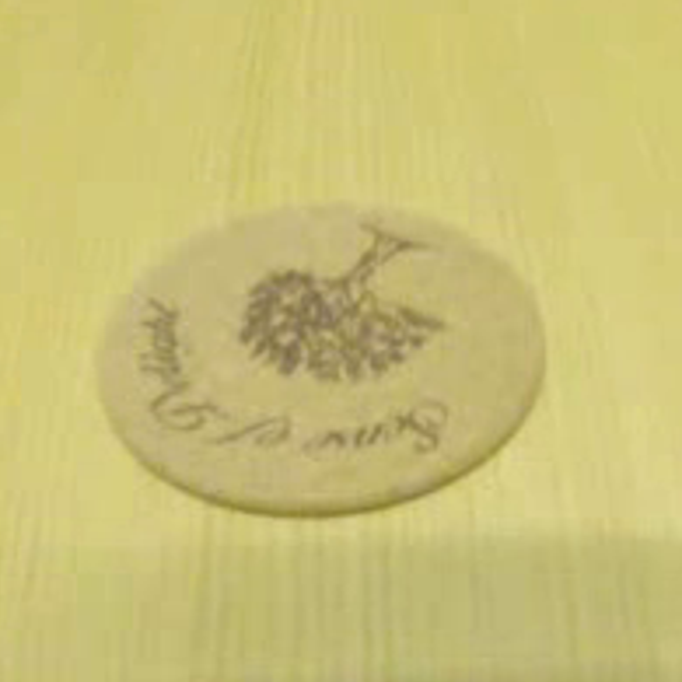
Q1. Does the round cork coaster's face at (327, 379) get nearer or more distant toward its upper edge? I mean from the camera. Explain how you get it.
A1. Normal (right, down, forward): (-0.06, -0.67, -0.74)
Result: more distant

